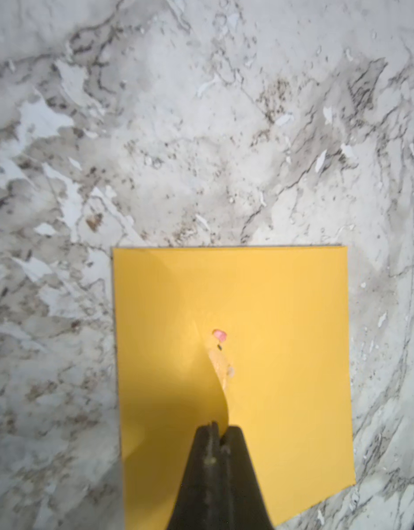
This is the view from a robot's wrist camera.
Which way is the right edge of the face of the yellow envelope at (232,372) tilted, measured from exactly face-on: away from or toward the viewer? away
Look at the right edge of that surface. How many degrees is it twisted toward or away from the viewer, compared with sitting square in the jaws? away by 29 deg
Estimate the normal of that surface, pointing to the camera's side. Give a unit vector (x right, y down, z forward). x=0.46, y=-0.01, z=-0.89
